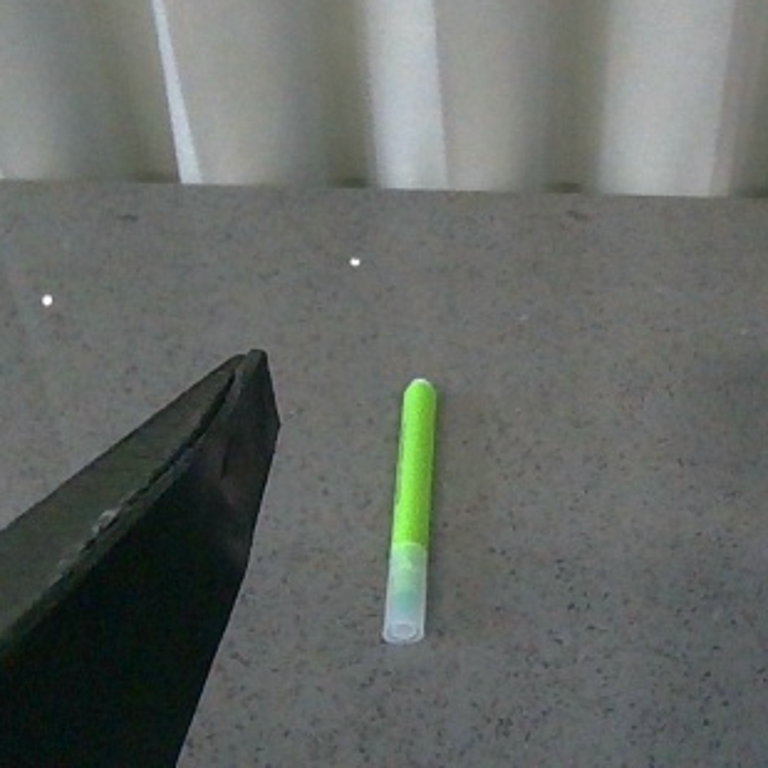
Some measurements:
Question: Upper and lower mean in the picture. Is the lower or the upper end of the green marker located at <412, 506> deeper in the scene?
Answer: the upper end

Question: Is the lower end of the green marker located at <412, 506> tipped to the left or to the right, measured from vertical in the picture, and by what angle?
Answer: to the left by 4°

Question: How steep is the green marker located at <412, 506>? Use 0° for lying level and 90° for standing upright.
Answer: 0°

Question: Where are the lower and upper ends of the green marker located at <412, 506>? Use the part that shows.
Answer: <403, 643> and <421, 380>

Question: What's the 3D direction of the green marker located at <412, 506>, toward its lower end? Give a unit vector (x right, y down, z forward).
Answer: (-0.07, 0.68, -0.73)

